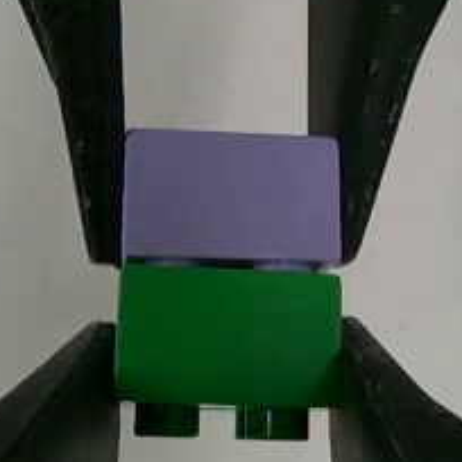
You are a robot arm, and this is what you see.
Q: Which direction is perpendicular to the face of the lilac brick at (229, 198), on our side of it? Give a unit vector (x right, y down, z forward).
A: x=0.11, y=-0.15, z=-0.98
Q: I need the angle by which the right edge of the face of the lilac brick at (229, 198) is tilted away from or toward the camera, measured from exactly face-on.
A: 6 deg away from the camera
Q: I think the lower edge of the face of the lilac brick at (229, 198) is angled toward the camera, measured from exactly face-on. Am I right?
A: Yes
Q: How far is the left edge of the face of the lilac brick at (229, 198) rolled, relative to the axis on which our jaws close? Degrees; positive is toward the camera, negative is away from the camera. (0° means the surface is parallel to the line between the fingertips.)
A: 9
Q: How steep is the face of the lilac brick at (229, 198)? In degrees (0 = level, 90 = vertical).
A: 13 deg
